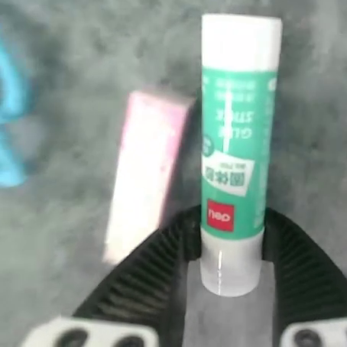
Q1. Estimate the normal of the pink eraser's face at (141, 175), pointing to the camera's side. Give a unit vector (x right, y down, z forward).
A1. [-0.25, 0.40, -0.89]

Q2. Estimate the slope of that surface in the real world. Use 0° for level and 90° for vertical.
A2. 3°

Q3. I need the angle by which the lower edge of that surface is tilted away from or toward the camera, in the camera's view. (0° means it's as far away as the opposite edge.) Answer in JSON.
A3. {"direction": "away", "degrees": 25}

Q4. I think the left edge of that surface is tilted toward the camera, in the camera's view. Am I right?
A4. nope

